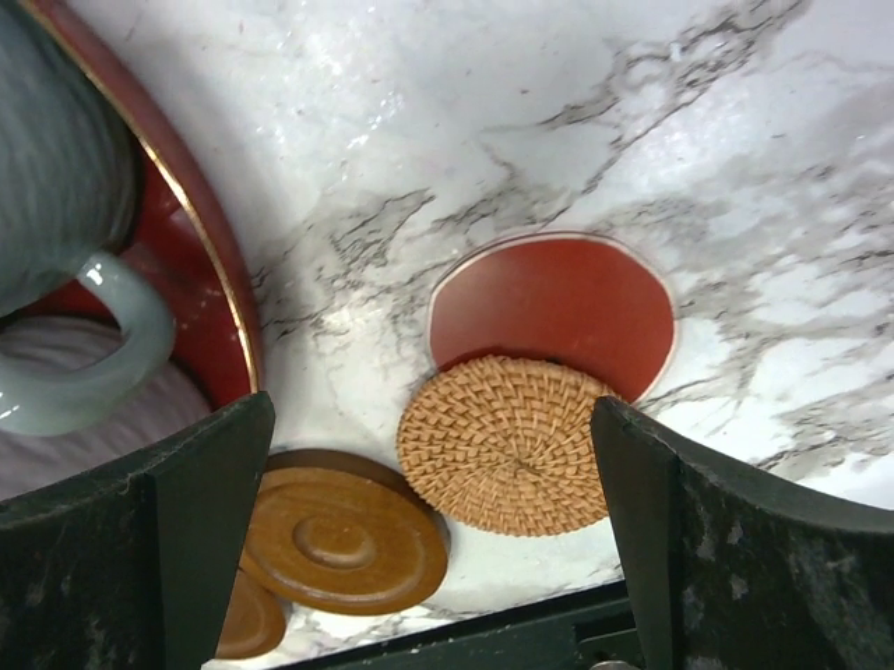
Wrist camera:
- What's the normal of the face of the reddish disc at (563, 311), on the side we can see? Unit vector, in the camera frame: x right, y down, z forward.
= [-0.11, 0.51, -0.85]
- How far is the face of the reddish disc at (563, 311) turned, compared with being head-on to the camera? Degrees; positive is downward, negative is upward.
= 29
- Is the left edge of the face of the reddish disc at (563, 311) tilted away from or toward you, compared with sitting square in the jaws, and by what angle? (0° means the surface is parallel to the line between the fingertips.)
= 6 deg away.
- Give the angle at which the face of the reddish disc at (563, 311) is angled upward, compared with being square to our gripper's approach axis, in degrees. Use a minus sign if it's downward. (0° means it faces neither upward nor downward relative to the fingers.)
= 18
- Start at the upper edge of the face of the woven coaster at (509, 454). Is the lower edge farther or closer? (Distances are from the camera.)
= Farther.
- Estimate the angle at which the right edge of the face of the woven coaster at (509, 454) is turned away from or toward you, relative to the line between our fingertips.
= 6 deg toward.
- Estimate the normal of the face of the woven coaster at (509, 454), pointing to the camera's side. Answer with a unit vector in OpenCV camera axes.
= [-0.10, 0.53, -0.84]
